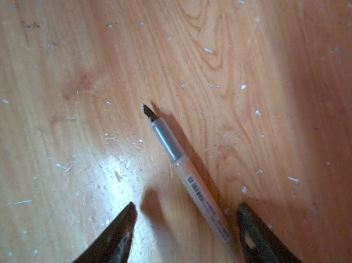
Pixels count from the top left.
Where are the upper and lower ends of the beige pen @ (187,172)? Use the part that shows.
(145,103) and (240,260)
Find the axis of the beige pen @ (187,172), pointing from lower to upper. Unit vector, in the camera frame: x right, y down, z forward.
(-0.54, -0.84, 0.09)
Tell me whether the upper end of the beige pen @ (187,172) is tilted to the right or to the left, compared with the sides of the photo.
to the left
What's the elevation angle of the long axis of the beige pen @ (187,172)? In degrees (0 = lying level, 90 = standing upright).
0°
